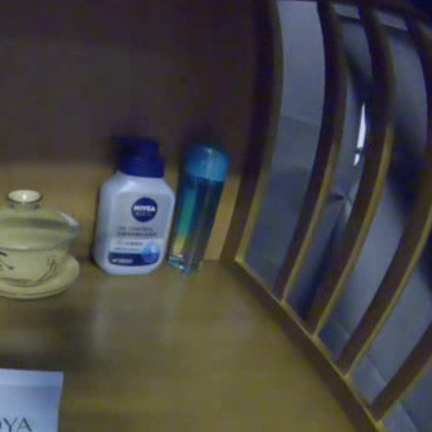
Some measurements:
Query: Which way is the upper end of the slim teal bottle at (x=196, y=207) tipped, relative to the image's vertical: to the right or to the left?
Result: to the right
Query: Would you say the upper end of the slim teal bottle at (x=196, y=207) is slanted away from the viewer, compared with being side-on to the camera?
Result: no
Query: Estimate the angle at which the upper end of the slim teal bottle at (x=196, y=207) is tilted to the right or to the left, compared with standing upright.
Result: to the left by 1°
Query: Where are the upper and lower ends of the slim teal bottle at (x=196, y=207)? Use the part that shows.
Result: (x=206, y=144) and (x=181, y=271)
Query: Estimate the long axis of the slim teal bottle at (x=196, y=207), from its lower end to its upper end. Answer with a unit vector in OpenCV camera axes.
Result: x=0.24, y=-0.91, z=-0.35
